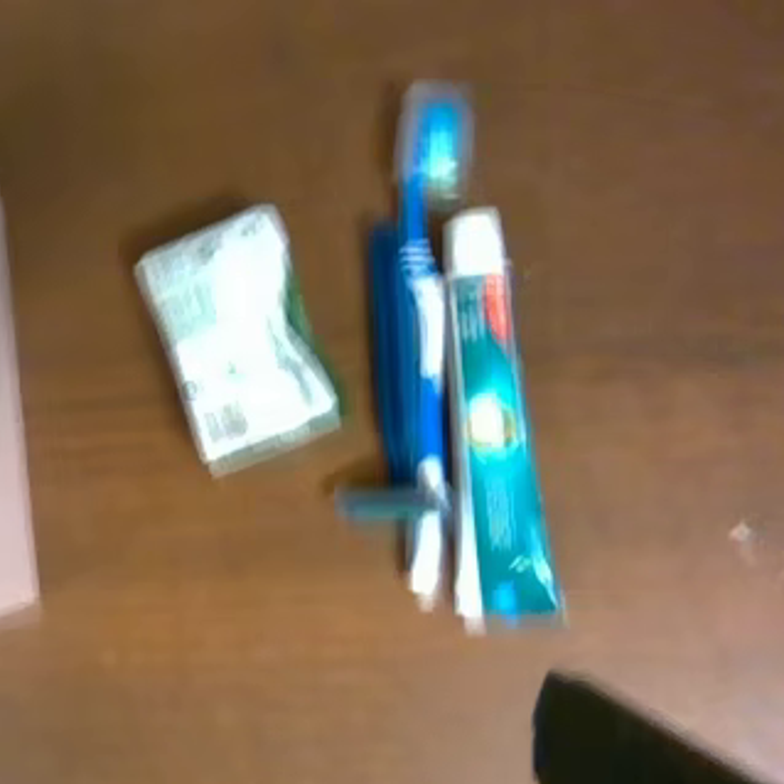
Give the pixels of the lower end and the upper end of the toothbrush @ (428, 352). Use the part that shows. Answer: (432, 608) and (421, 81)
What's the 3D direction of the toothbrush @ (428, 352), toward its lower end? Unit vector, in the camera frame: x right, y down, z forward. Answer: x=0.02, y=0.99, z=-0.10
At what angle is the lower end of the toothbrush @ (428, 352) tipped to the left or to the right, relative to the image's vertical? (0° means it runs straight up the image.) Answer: Right by 1 degree
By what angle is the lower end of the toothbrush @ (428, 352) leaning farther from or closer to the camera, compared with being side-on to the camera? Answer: Closer by 9 degrees
